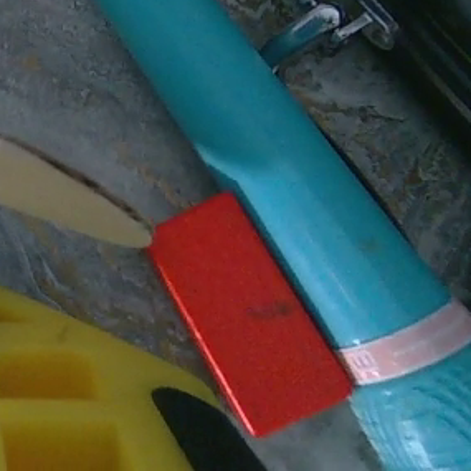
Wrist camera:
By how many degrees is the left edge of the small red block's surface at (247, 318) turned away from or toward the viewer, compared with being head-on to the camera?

toward by 10 degrees

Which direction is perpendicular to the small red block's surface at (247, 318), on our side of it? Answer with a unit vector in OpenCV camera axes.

(0.17, -0.05, -0.98)

